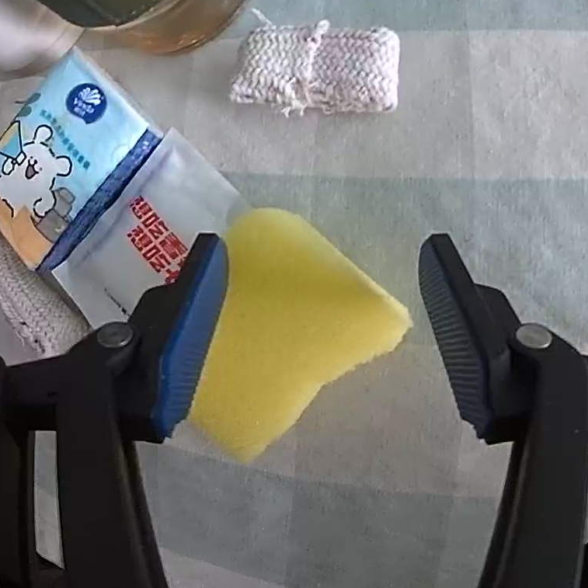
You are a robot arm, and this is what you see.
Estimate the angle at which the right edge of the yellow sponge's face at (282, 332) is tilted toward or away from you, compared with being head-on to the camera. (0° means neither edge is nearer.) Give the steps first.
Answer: Normal (right, down, forward): [-0.17, -0.06, -0.98]
Result: 11° toward.
